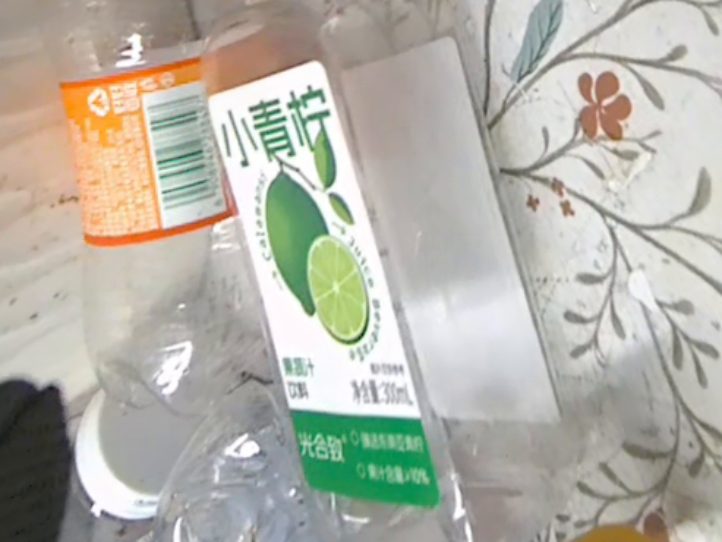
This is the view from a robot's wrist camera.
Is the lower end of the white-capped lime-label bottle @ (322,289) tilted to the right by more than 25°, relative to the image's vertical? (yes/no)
No

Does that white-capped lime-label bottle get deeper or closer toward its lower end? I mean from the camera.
Deeper

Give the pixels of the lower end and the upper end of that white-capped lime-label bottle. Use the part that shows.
(384,532) and (267,73)

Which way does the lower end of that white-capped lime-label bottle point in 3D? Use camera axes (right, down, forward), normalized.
x=0.30, y=0.94, z=0.19

